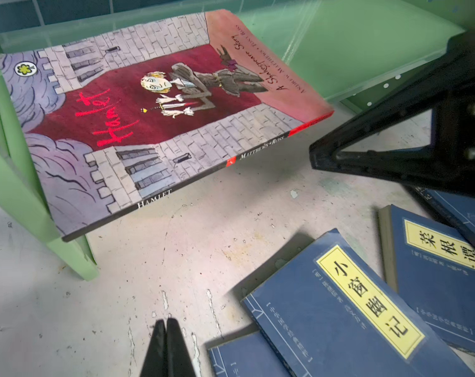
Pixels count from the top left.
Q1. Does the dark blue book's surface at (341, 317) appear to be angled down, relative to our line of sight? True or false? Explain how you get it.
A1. Normal (right, down, forward): [0.28, -0.55, -0.79]
Result: False.

